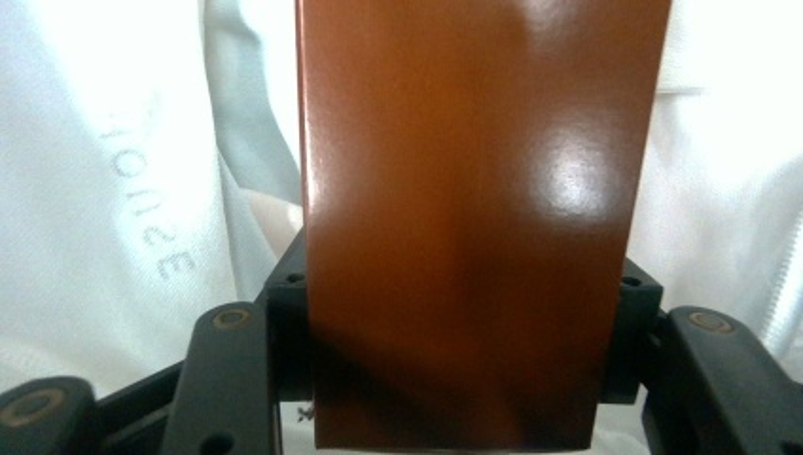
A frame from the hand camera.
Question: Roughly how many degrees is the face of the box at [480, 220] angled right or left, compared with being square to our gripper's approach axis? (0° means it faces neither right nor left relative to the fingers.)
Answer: 2 deg left

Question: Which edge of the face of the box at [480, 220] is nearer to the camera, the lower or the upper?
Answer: Upper

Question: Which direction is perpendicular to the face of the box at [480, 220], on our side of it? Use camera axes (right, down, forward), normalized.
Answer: [-0.03, 0.25, -0.97]

